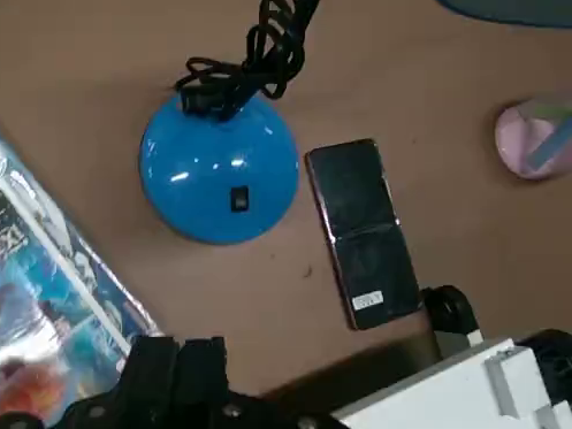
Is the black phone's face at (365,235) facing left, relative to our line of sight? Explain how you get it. Normal (right, down, forward): (0.39, -0.15, -0.91)
Result: Nope.
